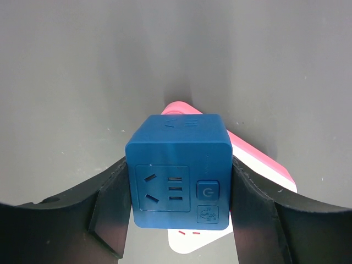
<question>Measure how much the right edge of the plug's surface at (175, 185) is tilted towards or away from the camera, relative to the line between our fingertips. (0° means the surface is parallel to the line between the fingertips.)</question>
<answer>towards by 3°</answer>
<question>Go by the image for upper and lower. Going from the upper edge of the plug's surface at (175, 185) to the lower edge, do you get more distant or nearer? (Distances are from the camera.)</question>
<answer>more distant</answer>
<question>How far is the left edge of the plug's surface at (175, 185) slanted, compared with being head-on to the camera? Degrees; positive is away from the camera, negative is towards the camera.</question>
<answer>6</answer>
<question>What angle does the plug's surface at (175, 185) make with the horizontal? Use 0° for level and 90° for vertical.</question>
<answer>8°</answer>
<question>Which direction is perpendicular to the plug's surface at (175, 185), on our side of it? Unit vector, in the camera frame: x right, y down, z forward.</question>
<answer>[-0.09, 0.29, -0.95]</answer>
